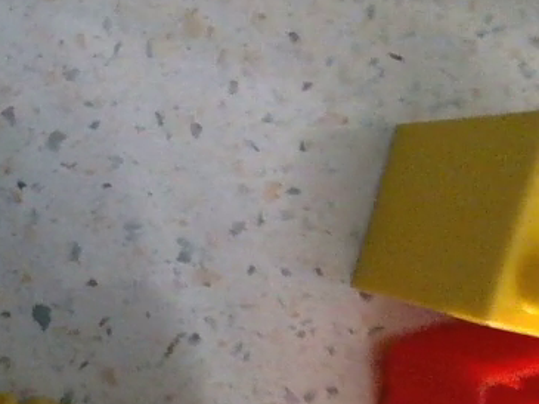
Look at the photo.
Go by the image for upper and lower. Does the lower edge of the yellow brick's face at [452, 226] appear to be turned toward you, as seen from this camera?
yep
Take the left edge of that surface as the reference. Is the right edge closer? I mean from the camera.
yep
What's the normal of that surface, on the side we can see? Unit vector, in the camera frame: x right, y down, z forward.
x=-0.82, y=-0.17, z=-0.55
